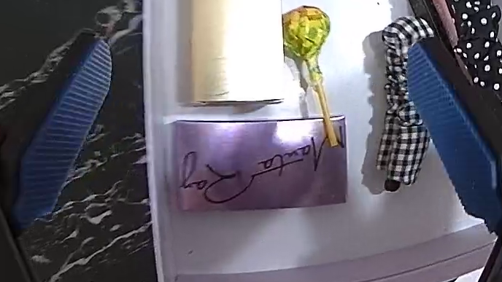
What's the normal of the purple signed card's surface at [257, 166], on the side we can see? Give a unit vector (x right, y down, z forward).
(0.11, 0.11, -0.99)
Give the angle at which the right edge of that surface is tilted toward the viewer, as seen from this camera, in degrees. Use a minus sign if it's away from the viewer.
-7
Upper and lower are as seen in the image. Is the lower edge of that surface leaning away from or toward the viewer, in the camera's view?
Away.
